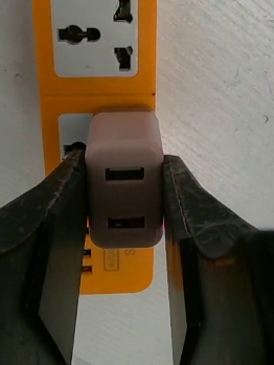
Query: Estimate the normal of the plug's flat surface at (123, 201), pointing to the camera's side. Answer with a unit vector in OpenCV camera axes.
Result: x=0.00, y=0.44, z=-0.90
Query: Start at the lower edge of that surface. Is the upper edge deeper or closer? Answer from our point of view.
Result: closer
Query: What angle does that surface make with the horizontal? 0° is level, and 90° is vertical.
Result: 2°
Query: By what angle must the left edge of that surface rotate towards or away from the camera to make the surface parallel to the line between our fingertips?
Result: turn it away from the camera by 1°
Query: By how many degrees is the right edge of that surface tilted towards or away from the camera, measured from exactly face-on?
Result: towards by 2°
